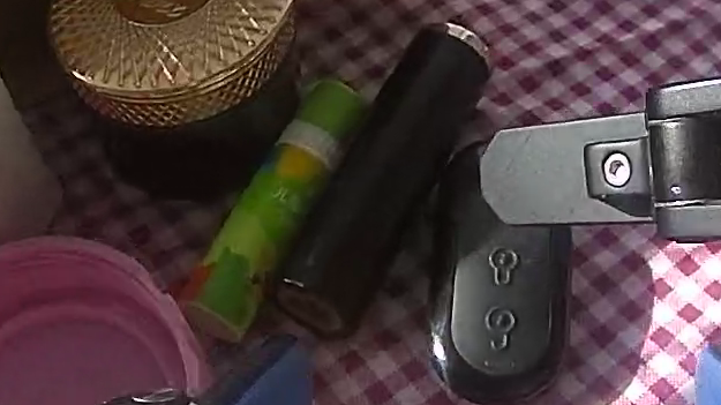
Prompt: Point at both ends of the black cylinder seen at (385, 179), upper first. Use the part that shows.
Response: (468, 32) and (305, 327)

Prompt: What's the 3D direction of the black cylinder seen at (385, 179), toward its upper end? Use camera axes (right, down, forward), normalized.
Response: [0.44, -0.78, 0.45]

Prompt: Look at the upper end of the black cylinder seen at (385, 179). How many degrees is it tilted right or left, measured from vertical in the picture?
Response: right by 29 degrees

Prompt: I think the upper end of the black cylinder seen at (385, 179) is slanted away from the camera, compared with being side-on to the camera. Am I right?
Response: yes

